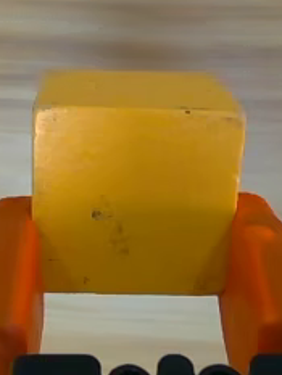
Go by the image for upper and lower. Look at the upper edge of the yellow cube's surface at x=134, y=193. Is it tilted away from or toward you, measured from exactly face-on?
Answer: Toward.
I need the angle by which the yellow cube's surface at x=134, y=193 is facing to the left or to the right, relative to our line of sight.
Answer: Right by 2 degrees.
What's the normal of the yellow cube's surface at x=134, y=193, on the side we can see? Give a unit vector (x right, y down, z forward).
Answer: [0.04, 0.37, -0.93]
